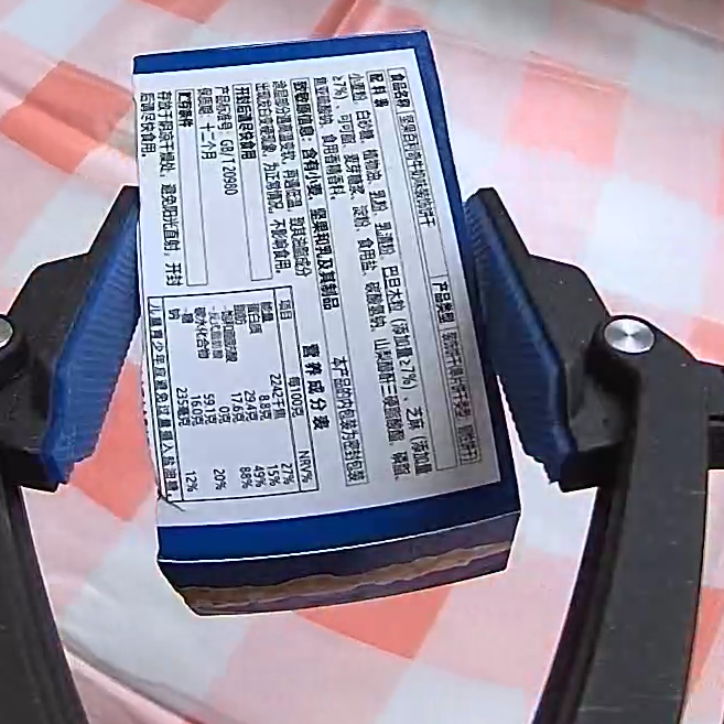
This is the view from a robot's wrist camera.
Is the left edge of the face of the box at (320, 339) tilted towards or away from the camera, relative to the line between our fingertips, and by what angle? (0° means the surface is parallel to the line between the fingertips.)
Towards the camera by 1°.
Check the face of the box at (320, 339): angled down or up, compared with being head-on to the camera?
Up.
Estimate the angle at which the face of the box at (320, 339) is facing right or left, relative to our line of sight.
Right by 2°.
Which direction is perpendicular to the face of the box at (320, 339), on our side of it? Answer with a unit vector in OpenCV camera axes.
(0.09, -0.19, -0.98)
